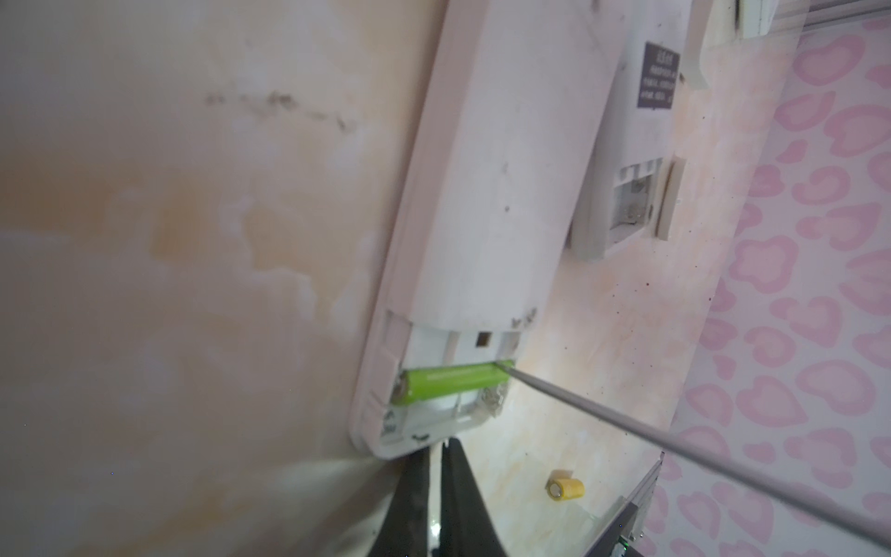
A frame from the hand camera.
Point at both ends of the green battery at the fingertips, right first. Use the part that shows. (514, 369) and (389, 391)
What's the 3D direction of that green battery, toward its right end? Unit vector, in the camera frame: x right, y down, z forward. (0.76, 0.06, 0.64)
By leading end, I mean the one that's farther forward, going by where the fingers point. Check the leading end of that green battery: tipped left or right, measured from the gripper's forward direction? right
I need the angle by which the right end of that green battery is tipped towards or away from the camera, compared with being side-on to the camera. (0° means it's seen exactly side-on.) away from the camera by 42°
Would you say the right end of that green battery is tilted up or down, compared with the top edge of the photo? up
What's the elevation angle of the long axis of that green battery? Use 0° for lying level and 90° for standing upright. 5°
